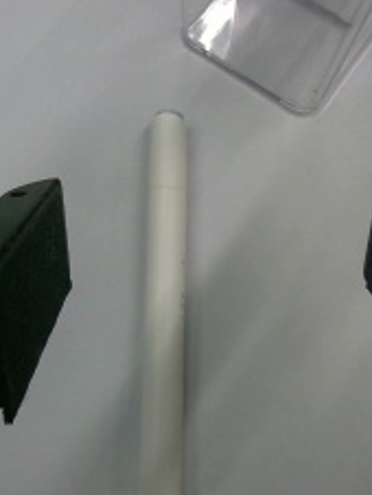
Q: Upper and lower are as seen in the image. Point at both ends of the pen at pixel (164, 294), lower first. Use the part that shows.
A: (159, 494) and (169, 112)
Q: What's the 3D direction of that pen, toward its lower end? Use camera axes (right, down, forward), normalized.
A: x=-0.02, y=0.99, z=-0.15
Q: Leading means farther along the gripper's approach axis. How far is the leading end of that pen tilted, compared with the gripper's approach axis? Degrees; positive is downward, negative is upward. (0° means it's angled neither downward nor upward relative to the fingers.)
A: -62
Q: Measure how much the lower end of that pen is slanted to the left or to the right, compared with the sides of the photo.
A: left by 1 degree
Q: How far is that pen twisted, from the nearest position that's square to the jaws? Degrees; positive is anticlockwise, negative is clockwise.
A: -1
